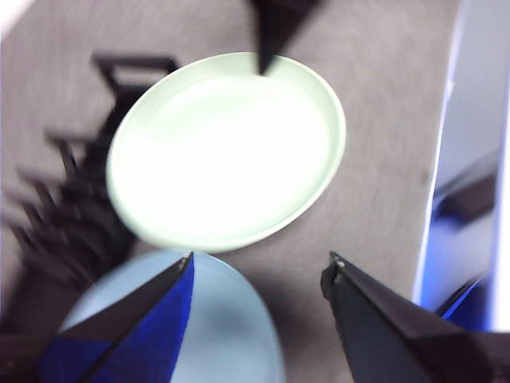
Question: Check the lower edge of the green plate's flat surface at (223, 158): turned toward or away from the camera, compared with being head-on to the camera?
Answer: toward

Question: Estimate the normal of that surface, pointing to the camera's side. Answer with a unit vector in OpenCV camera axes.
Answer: (0.02, -0.26, -0.97)

